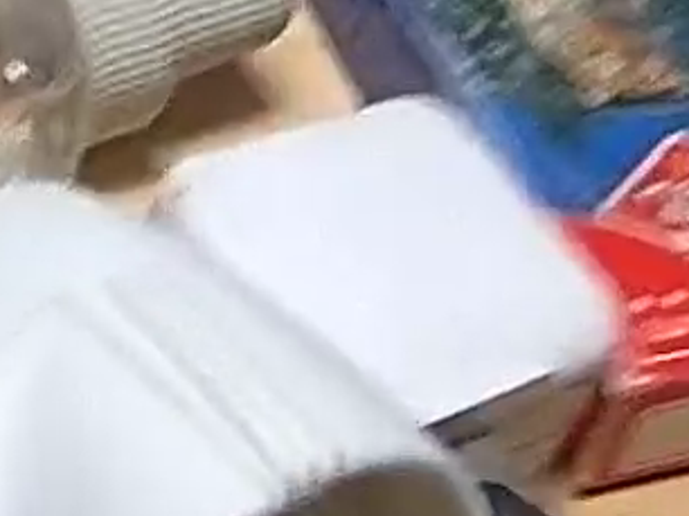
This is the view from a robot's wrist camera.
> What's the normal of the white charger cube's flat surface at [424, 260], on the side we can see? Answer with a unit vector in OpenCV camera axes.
x=0.26, y=-0.67, z=-0.70
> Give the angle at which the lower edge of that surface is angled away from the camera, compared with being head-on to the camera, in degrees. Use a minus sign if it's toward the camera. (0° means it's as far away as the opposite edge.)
-44
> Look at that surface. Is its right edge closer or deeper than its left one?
Deeper
